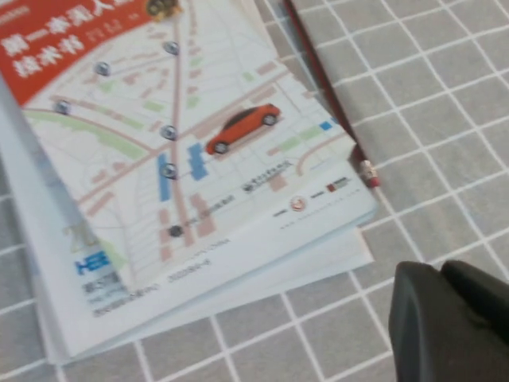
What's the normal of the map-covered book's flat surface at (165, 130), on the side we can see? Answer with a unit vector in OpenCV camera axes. x=0.01, y=-0.42, z=-0.91
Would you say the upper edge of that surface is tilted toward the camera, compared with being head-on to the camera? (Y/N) N
